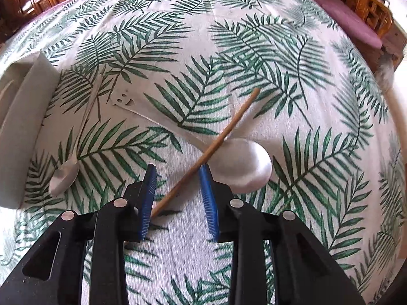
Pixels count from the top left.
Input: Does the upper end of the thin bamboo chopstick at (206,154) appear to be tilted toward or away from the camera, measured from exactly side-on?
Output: away
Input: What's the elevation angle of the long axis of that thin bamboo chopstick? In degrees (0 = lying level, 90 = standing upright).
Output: 1°
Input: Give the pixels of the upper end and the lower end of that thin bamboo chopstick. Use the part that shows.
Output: (259,88) and (149,216)
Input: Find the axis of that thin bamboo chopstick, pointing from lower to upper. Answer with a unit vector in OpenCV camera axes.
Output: (0.64, -0.74, 0.22)
